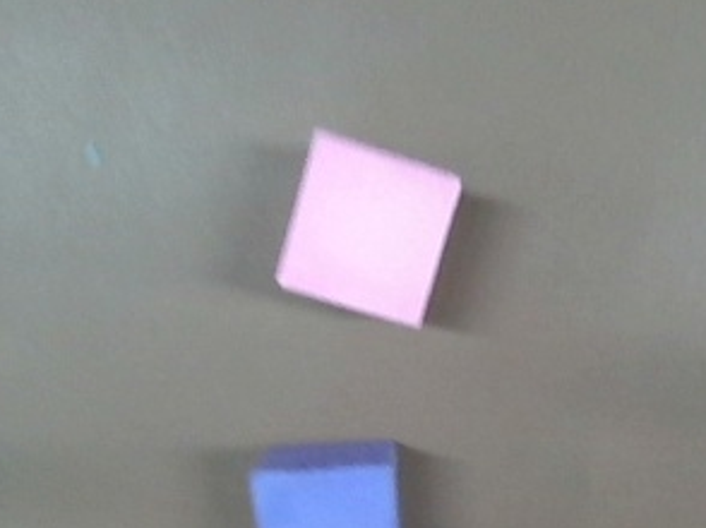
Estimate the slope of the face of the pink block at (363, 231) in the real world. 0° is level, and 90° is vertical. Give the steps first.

Normal (right, down, forward): x=-0.07, y=0.01, z=-1.00
Up: x=-0.06, y=0.01, z=-1.00
Result: 1°

